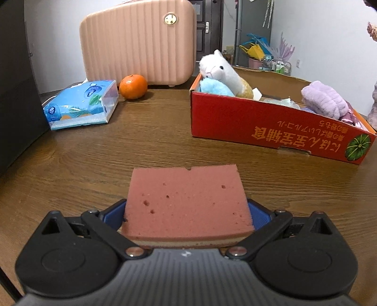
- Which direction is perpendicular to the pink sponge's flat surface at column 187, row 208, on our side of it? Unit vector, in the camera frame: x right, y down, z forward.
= [0.01, -0.74, -0.67]
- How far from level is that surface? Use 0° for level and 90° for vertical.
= 3°
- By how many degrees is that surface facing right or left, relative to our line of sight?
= 0°
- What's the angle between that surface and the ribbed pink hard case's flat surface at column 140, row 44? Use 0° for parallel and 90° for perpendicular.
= 88°
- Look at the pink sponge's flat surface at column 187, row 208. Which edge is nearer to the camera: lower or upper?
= Lower
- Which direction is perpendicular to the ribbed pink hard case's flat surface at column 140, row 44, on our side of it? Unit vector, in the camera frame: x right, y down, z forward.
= [-0.12, 0.64, -0.76]
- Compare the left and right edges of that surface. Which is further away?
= Left
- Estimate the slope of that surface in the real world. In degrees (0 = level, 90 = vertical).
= 89°
